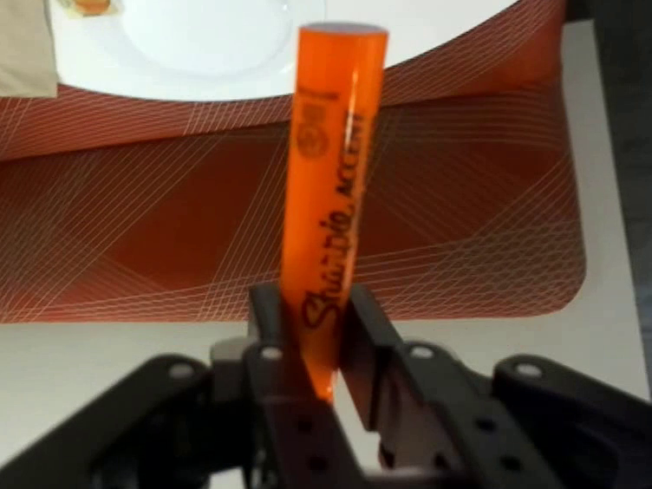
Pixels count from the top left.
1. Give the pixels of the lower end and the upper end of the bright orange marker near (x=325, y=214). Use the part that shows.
(x=308, y=396) and (x=342, y=23)
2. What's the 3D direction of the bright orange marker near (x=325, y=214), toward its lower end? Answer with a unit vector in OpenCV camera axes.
x=-0.08, y=0.92, z=0.38
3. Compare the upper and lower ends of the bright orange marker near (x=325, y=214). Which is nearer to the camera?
upper
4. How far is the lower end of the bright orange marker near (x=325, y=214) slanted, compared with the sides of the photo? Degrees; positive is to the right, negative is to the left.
-5
